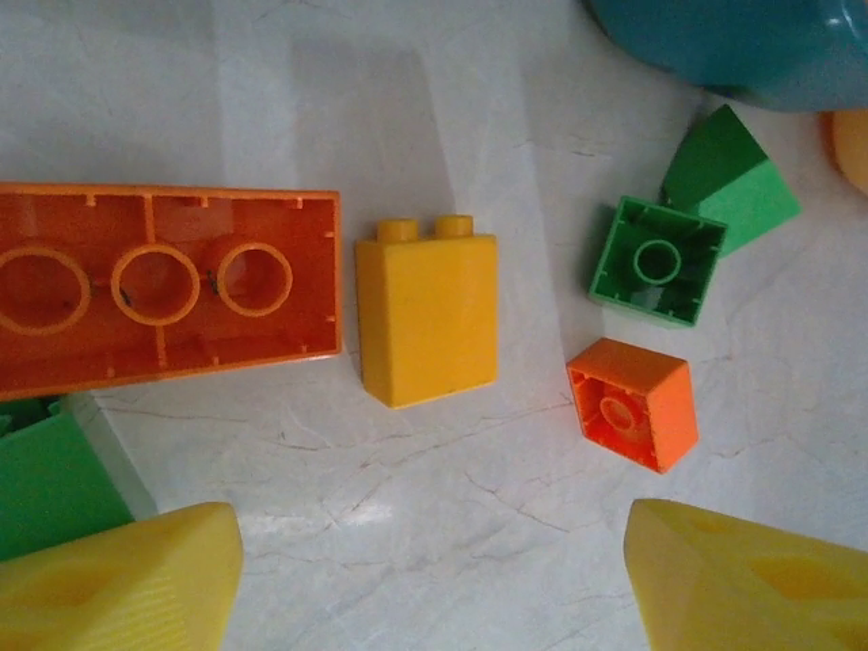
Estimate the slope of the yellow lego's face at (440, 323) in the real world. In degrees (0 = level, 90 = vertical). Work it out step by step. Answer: Normal (right, down, forward): [0.54, 0.21, -0.82]
Up: [0.54, 0.20, -0.82]
Result: 1 degree.
